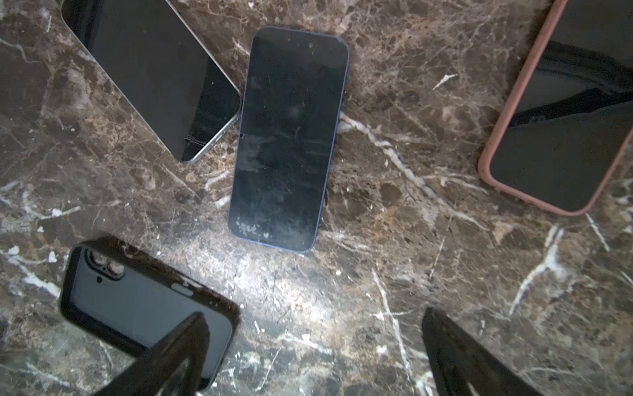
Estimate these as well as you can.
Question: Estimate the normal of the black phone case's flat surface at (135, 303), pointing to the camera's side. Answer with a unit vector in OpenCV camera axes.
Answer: (-0.10, 0.12, -0.99)

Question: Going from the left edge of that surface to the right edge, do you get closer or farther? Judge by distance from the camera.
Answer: closer

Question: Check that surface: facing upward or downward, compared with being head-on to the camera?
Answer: down

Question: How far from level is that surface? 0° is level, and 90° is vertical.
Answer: 1°

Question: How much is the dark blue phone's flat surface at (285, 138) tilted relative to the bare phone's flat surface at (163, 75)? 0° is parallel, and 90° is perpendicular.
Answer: 2°

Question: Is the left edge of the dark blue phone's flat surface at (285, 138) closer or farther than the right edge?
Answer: farther

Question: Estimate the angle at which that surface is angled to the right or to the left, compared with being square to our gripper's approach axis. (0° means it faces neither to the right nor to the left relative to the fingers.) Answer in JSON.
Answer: {"direction": "left", "degrees": 7}

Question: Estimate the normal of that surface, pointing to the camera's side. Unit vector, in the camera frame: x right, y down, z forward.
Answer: (-0.11, 0.11, -0.99)

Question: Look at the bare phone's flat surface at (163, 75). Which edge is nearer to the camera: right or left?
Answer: the right edge

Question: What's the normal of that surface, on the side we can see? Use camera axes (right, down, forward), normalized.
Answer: (-0.07, 0.11, -0.99)

